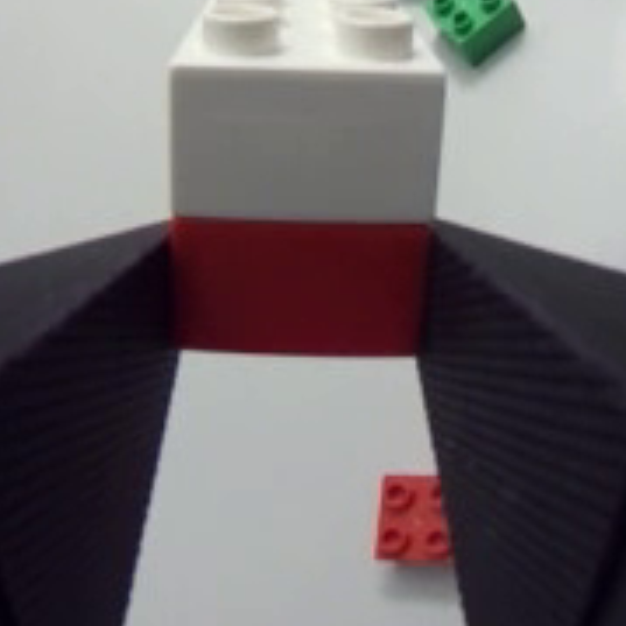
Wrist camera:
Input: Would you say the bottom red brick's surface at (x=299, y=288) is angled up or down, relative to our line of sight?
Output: Down.
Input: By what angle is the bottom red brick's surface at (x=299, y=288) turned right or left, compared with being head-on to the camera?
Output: Right by 1°.
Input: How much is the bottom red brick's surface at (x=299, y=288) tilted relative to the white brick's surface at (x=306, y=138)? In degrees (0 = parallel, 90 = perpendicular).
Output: 6°.
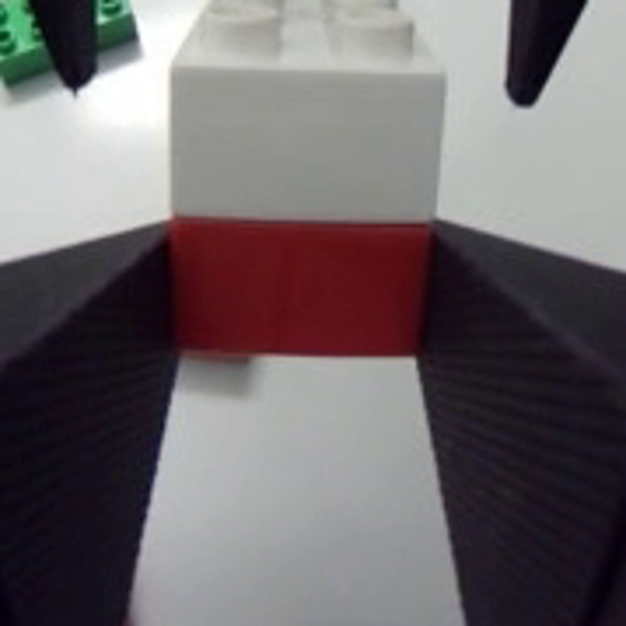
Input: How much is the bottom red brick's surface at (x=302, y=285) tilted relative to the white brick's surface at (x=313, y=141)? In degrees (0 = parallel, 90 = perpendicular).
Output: 3°.
